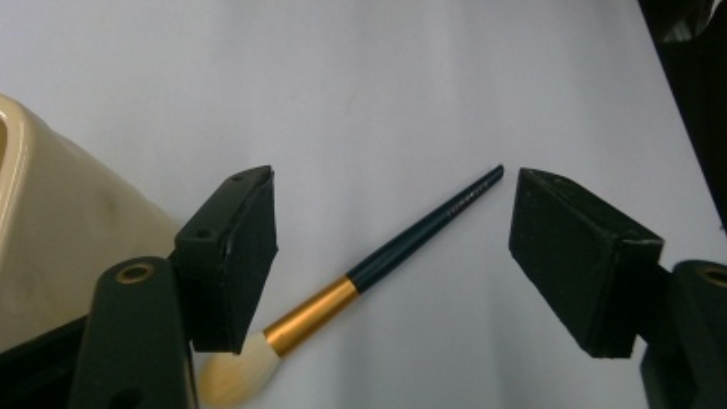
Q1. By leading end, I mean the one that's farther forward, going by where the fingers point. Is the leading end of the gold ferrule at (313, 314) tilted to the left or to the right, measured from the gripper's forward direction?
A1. To the right.

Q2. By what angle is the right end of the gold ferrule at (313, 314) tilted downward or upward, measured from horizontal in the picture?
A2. 37 degrees upward.

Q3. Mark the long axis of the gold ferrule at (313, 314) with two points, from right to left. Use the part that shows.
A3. (353, 284) and (270, 346)

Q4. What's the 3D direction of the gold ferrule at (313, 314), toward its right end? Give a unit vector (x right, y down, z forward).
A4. x=0.80, y=-0.56, z=0.21

